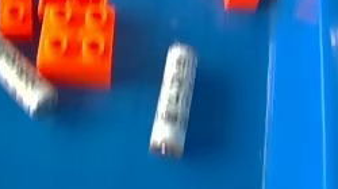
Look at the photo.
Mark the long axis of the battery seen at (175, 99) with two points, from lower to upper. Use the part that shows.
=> (164, 155) and (185, 44)
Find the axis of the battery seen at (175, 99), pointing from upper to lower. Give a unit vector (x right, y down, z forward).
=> x=-0.17, y=0.87, z=-0.45
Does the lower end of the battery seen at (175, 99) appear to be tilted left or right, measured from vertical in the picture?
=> Left.
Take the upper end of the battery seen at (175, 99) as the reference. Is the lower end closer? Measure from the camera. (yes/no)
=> Yes.
